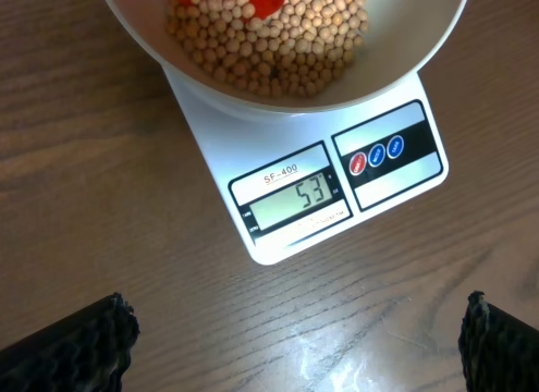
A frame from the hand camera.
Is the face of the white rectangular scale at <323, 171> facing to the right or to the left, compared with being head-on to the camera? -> right
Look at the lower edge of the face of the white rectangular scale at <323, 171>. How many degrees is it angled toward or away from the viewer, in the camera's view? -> away by 3°
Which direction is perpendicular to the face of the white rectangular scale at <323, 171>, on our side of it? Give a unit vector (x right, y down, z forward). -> (0.09, 0.11, -0.99)
